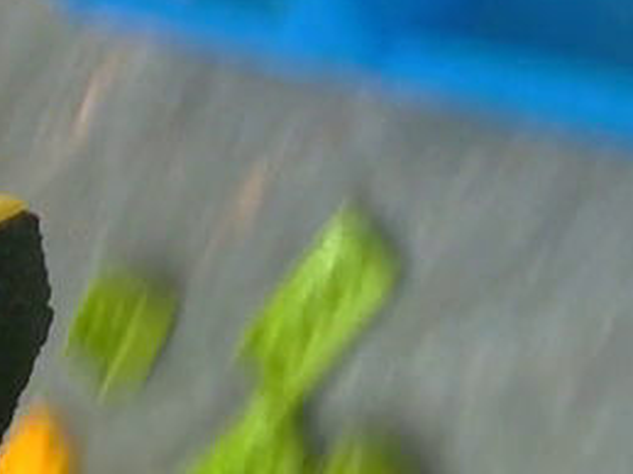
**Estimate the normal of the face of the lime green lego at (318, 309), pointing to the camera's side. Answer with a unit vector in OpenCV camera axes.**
(-0.60, -0.07, -0.79)

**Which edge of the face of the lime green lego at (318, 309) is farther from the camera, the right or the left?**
Left

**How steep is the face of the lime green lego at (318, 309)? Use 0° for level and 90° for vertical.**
1 degree

